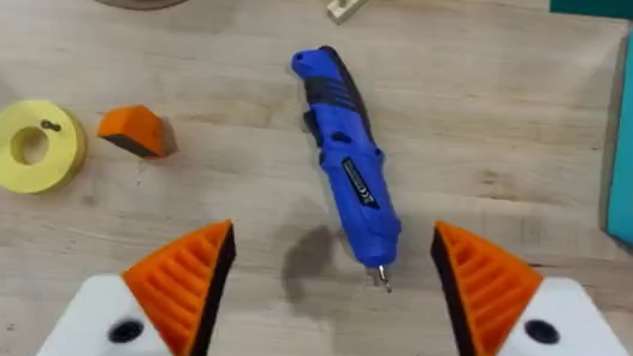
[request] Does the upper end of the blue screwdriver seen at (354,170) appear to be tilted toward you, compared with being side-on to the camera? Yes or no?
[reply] No.
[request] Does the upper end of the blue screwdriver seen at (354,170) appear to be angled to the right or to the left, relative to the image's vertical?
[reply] Left.
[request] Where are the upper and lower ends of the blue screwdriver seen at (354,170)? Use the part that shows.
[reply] (317,45) and (390,291)
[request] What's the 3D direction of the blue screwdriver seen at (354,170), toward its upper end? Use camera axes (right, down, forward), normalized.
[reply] x=-0.26, y=-0.94, z=0.20
